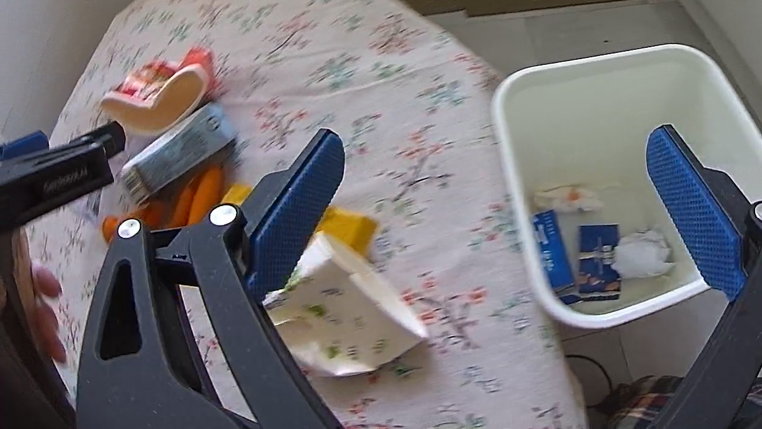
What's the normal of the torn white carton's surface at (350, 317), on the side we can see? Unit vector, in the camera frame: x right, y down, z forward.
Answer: [-0.31, 0.32, -0.90]
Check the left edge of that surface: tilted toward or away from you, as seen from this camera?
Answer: Away from me
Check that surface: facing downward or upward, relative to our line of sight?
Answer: Downward
